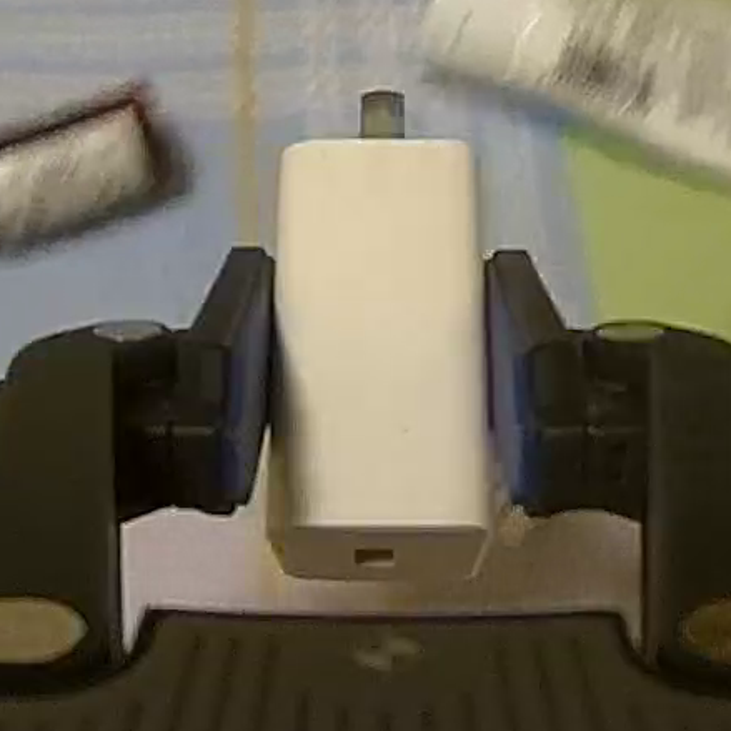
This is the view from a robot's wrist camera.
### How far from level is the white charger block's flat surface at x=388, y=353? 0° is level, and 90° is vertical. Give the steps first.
Normal (right, down, forward): x=-0.03, y=-0.27, z=-0.96
Up: x=0.05, y=-0.29, z=-0.95
Result: 5 deg.

